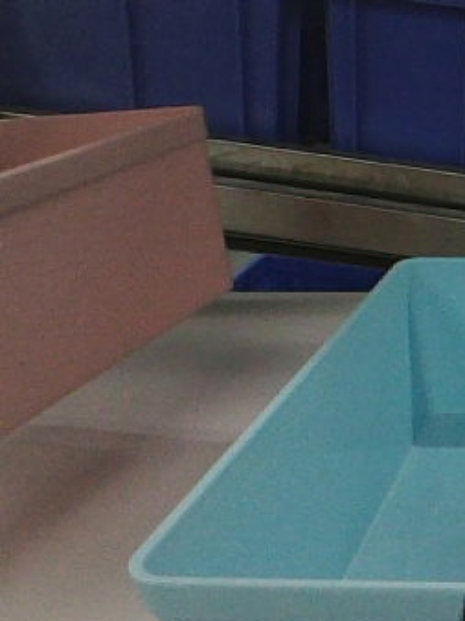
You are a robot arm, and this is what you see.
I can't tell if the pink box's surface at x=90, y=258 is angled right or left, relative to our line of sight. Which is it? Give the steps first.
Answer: Normal (right, down, forward): x=0.83, y=-0.06, z=-0.56
Result: right
